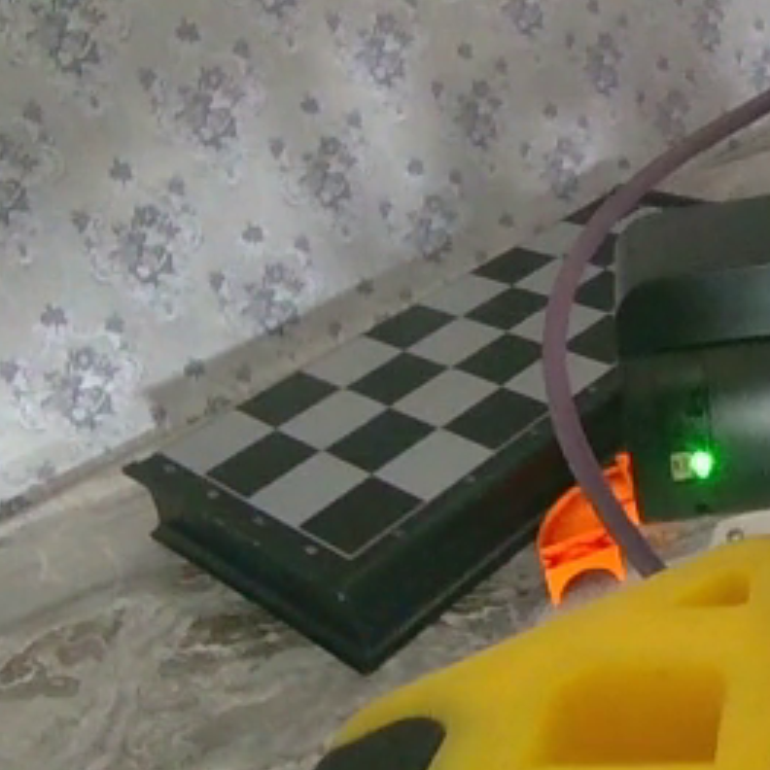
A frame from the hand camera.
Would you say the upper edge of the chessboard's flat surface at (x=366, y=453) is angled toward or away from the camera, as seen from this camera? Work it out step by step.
Normal (right, down, forward): [-0.27, -0.84, -0.48]
Result: Away
